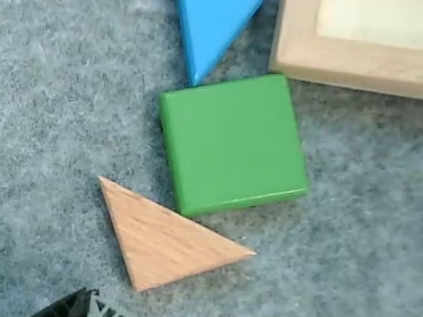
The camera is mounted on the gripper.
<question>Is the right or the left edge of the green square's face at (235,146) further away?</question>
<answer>right</answer>
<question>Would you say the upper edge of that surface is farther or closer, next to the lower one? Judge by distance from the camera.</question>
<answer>farther</answer>
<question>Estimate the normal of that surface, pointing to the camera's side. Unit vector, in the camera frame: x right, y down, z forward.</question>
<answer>x=0.20, y=-0.25, z=-0.95</answer>
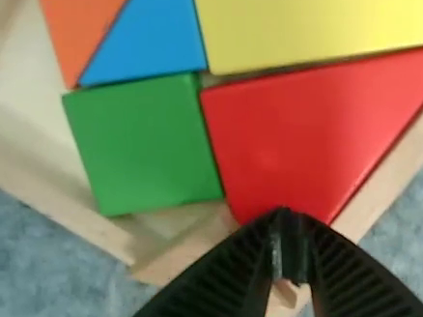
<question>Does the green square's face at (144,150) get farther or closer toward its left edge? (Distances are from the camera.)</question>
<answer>farther</answer>
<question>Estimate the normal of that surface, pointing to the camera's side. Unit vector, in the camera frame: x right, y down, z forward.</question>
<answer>x=-0.26, y=0.32, z=-0.91</answer>
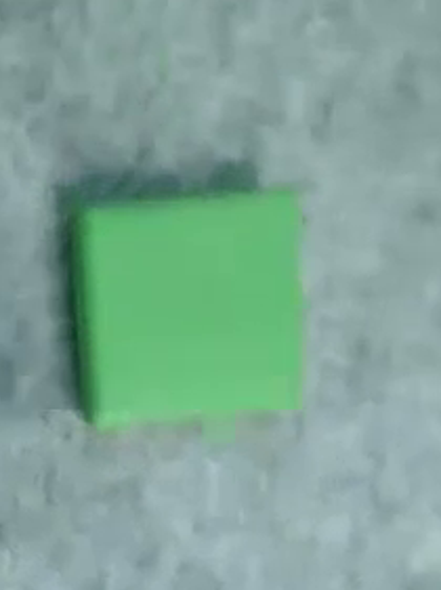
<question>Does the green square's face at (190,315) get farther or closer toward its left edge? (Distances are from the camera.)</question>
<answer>closer</answer>
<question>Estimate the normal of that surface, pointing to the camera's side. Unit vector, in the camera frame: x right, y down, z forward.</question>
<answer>x=0.36, y=-0.02, z=-0.93</answer>
